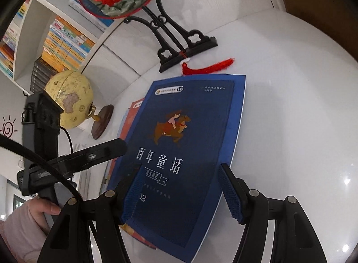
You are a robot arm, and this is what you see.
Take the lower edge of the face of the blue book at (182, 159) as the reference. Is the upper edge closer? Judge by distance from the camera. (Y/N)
N
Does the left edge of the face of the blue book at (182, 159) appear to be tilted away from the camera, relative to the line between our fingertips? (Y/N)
Y
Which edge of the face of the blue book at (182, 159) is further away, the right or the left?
the left edge
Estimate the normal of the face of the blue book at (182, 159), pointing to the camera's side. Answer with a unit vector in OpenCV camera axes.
(-0.51, -0.42, -0.75)
